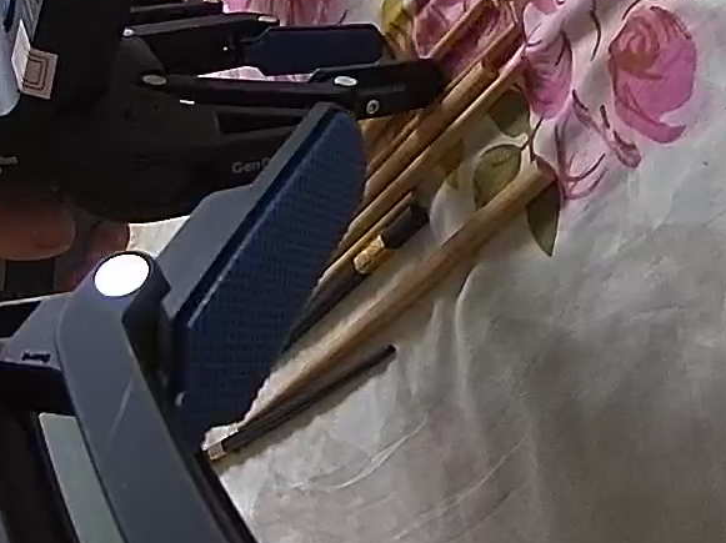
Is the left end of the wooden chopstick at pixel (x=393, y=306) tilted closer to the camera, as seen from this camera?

No.

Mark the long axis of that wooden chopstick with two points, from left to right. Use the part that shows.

(x=238, y=440) and (x=547, y=165)

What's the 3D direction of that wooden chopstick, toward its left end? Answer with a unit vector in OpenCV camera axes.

[-0.52, 0.51, 0.68]

